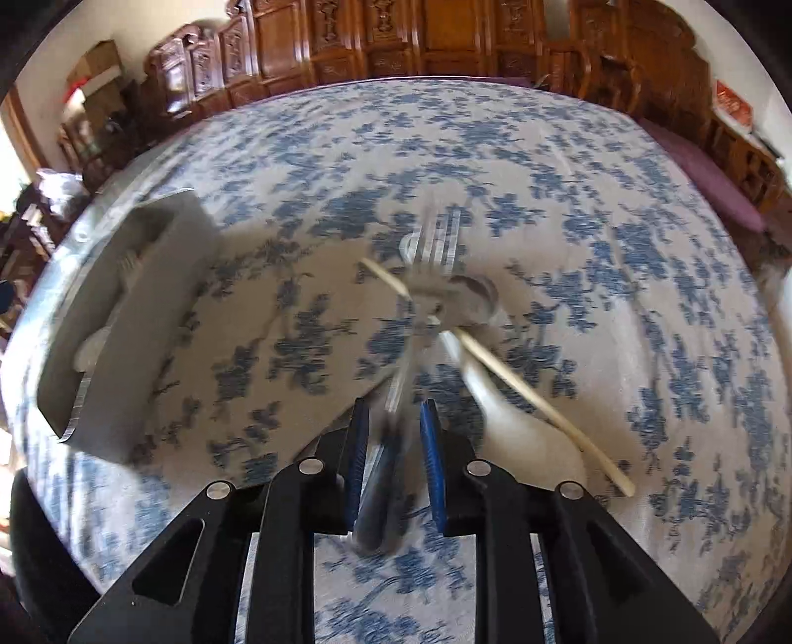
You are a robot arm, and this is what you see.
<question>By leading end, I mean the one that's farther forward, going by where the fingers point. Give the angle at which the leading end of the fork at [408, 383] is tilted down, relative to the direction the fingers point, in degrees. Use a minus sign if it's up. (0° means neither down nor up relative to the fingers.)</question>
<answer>-47</answer>
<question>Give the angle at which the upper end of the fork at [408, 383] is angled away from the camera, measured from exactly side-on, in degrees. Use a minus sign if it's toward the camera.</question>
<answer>29</answer>
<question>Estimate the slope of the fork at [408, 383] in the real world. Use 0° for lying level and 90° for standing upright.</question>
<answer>0°</answer>
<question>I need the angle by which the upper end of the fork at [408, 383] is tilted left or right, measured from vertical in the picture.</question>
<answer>12° right</answer>
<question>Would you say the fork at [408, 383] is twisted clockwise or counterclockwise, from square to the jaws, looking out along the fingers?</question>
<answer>clockwise</answer>
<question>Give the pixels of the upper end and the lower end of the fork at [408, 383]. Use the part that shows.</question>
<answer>[442, 207] and [368, 556]</answer>
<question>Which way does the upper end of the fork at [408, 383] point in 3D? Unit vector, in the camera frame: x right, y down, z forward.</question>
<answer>x=0.21, y=-0.84, z=0.51</answer>
